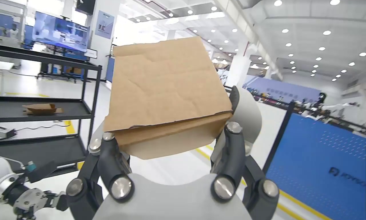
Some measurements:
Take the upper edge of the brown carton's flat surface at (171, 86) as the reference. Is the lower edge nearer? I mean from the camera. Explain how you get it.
Normal (right, down, forward): [0.03, -0.41, -0.91]
Result: Yes.

